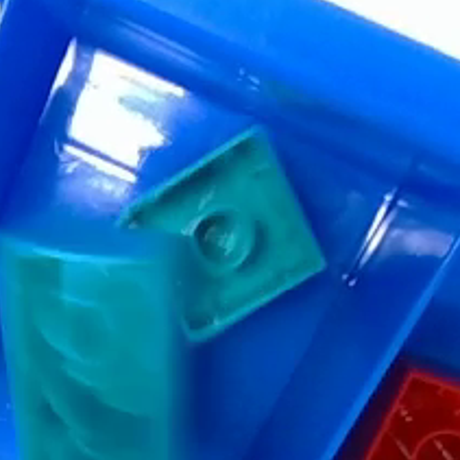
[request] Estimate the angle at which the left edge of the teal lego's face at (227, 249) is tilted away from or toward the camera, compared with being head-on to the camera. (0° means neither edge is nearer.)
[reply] Away by 1 degree
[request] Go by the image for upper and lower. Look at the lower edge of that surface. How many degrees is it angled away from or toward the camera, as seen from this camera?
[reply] Away by 1 degree
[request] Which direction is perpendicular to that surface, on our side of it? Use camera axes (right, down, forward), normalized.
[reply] [-0.01, 0.00, -1.00]
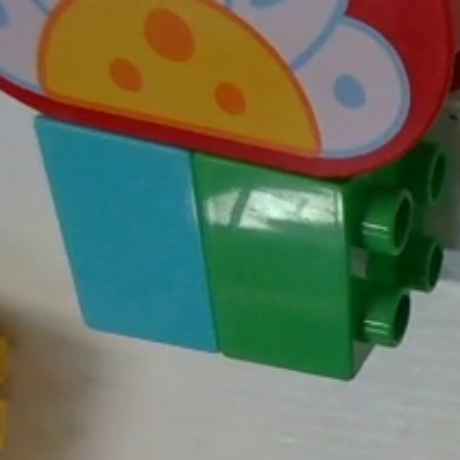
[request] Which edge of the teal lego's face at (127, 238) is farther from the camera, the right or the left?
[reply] Left
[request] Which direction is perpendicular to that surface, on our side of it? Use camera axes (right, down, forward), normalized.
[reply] [-0.47, 0.46, -0.75]
